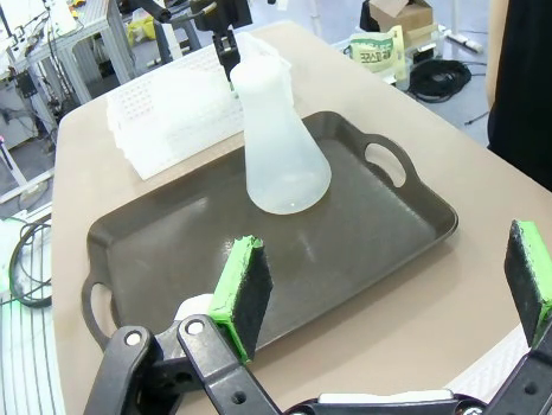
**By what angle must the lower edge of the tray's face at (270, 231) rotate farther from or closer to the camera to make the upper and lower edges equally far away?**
turn it 41 degrees farther from the camera

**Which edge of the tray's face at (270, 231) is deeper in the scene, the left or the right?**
left

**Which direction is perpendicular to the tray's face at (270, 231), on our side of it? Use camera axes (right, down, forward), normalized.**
x=-0.26, y=-0.67, z=-0.69

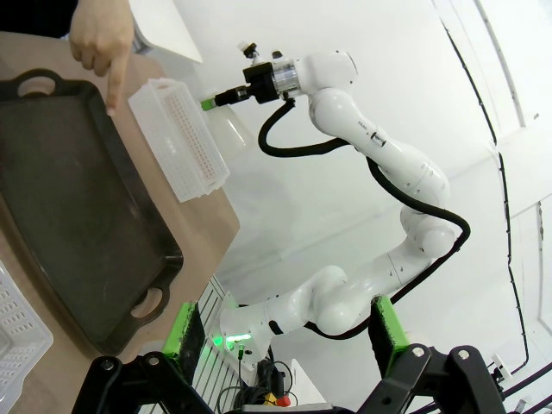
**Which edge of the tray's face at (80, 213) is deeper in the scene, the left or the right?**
right

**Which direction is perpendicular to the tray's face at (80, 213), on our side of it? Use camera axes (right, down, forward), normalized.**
x=0.89, y=-0.39, z=-0.22

